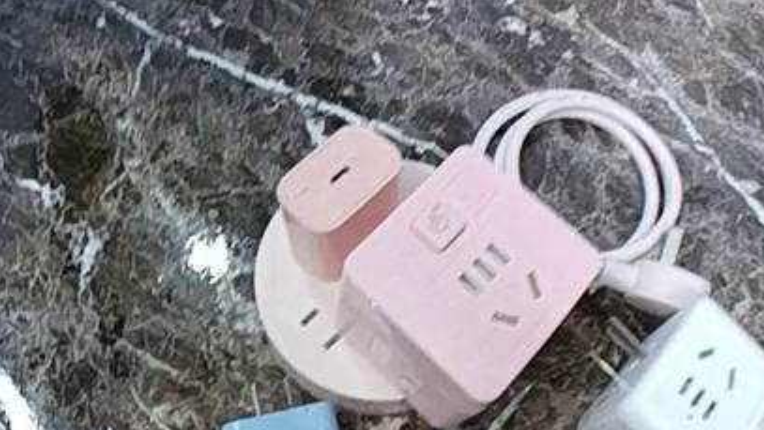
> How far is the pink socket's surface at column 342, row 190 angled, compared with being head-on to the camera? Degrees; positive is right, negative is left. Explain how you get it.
Normal (right, down, forward): [0.05, -0.46, -0.89]
Result: 0
